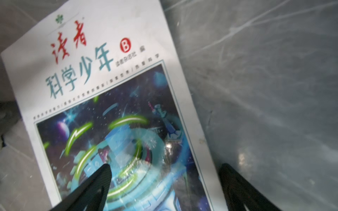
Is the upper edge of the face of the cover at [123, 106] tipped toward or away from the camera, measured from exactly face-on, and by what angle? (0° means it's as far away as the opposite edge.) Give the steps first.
Normal (right, down, forward): x=-0.20, y=0.10, z=-0.98
Result: toward by 7°
